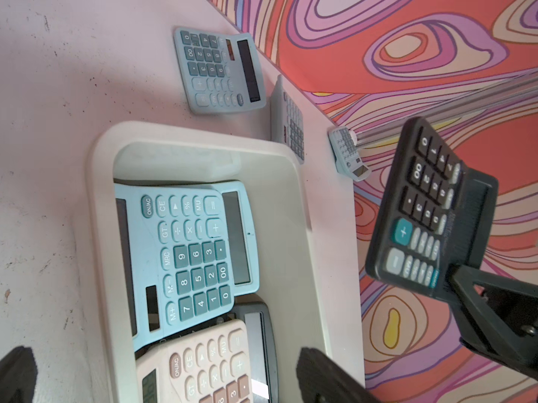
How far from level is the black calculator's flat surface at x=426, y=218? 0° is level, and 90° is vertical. 19 degrees
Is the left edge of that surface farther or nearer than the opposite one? nearer
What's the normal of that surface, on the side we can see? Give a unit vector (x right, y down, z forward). [0.68, 0.06, -0.73]
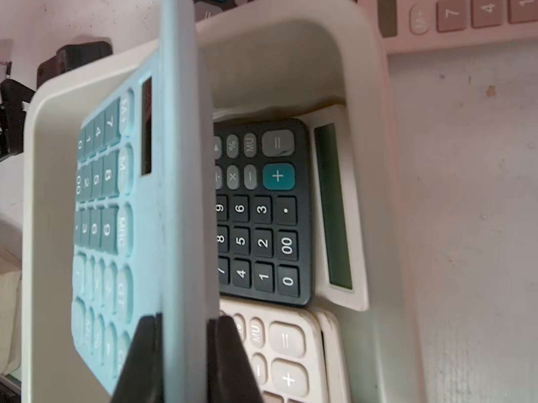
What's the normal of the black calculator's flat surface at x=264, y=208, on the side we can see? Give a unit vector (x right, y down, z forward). [-0.36, 0.08, -0.93]
